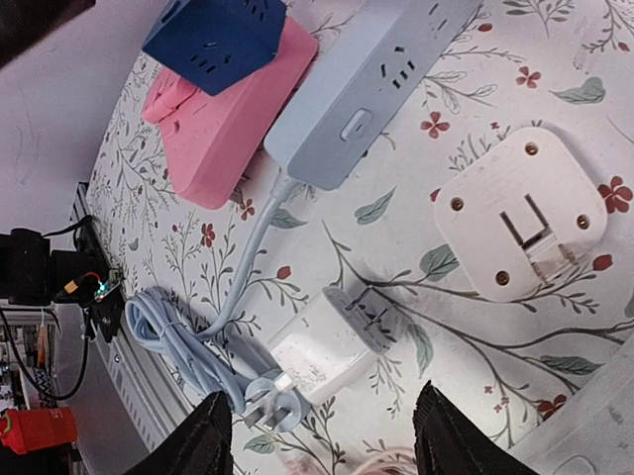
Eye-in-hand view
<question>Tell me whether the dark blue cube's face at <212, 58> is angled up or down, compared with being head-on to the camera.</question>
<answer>Down</answer>
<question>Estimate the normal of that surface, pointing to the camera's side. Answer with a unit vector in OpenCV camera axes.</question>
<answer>[-0.02, 0.92, -0.39]</answer>
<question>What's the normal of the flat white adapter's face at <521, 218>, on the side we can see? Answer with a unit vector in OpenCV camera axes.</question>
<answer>[-0.57, -0.09, -0.81]</answer>
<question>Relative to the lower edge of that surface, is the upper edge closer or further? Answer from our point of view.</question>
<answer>Further</answer>
